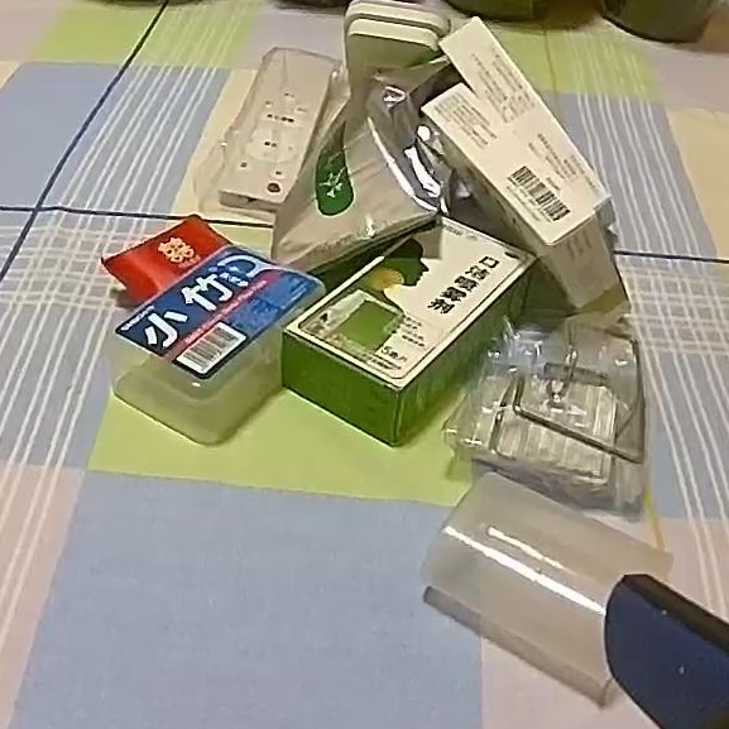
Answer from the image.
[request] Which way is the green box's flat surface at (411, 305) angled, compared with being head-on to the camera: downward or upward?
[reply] Up
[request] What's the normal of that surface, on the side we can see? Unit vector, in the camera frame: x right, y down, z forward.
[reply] x=0.08, y=-0.74, z=-0.66
